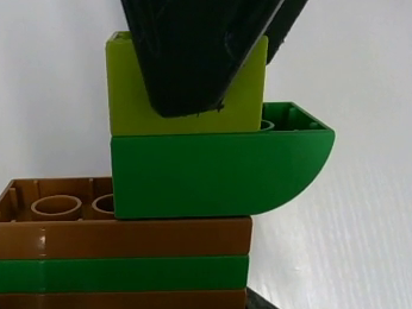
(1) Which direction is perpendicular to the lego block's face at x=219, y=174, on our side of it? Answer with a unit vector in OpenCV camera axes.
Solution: [0.09, 0.31, -0.95]
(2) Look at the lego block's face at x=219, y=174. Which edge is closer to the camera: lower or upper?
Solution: the upper edge
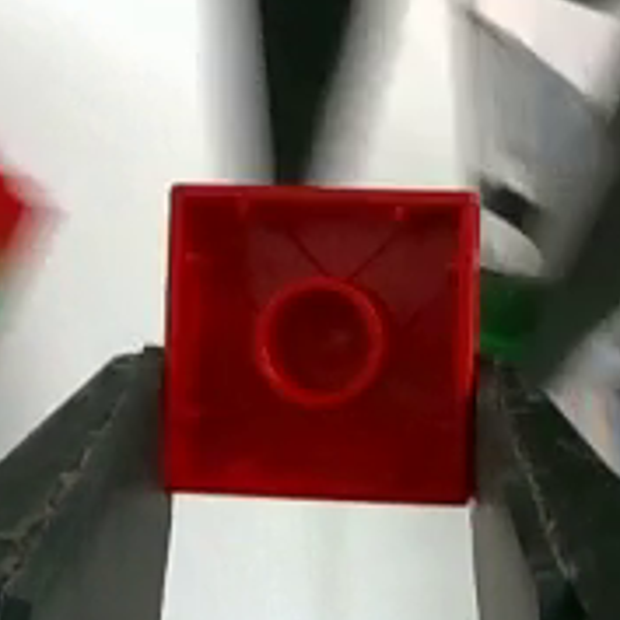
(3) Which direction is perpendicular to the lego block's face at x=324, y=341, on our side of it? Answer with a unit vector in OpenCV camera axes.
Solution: [-0.13, 0.06, -0.99]
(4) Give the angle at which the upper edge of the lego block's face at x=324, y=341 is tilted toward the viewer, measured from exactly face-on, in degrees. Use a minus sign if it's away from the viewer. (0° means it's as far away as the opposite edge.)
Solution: 5
